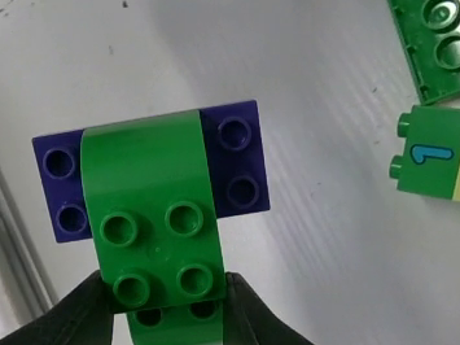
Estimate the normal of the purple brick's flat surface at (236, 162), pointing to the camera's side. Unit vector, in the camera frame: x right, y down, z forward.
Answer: (0.13, 0.13, -0.98)
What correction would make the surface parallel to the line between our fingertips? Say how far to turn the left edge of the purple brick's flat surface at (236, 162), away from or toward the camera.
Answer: Turn it away from the camera by 3°
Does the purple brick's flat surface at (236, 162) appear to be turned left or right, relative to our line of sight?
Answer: Right
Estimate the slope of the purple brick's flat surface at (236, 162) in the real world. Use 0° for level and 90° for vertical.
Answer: 38°
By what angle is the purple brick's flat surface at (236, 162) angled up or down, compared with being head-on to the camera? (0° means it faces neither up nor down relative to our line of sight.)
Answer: Down by 6°
